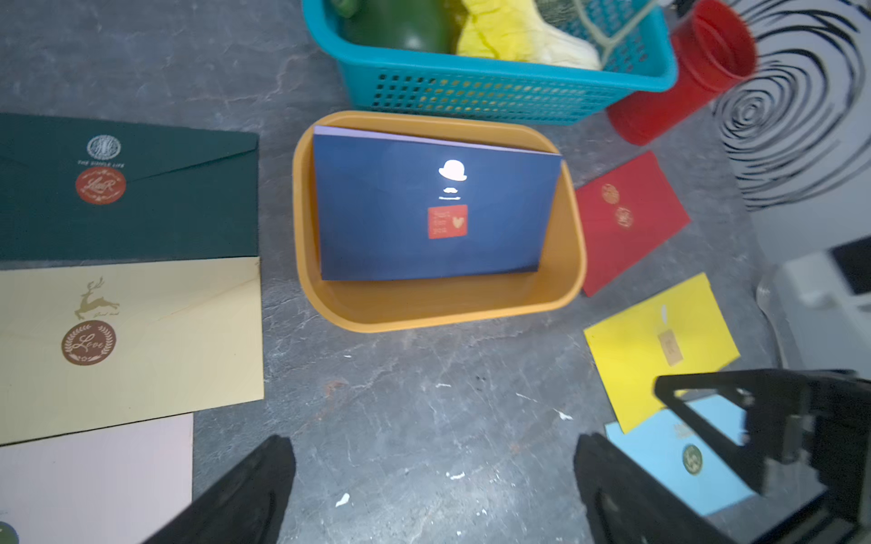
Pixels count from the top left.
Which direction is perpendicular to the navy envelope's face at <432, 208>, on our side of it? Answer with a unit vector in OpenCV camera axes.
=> (0.29, 0.37, -0.88)
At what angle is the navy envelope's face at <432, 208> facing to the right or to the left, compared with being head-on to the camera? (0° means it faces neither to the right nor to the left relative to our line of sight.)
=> To the right by 17°
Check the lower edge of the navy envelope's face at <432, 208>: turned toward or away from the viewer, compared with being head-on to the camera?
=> Away from the viewer
